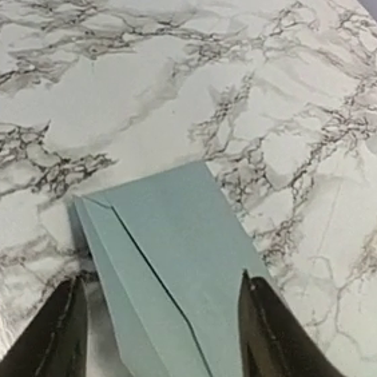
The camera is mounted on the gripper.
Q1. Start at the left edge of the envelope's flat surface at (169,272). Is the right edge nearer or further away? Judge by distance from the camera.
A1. Further away.

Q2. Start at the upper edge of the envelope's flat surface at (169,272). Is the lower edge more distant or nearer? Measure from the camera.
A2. Nearer.

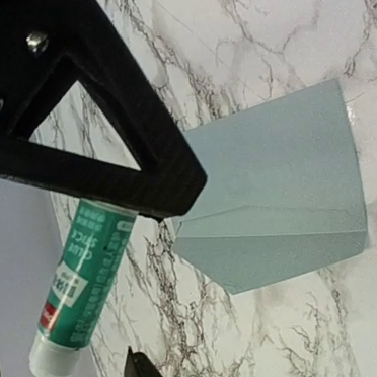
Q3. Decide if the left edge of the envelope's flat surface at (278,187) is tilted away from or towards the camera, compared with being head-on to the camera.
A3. Away.

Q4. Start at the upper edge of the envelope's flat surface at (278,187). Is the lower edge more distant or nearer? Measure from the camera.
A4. More distant.

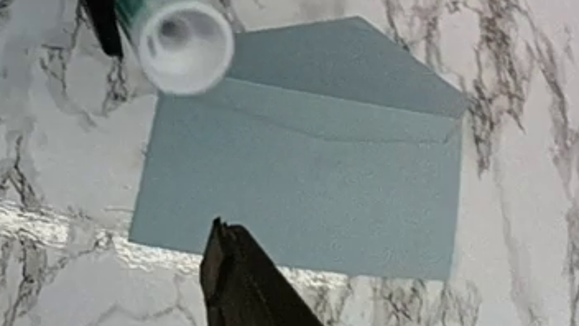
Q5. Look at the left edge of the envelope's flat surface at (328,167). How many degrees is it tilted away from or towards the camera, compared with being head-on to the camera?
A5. 25 deg towards.

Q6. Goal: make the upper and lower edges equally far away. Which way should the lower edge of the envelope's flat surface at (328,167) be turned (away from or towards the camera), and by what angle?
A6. Turn it 7 deg away from the camera.

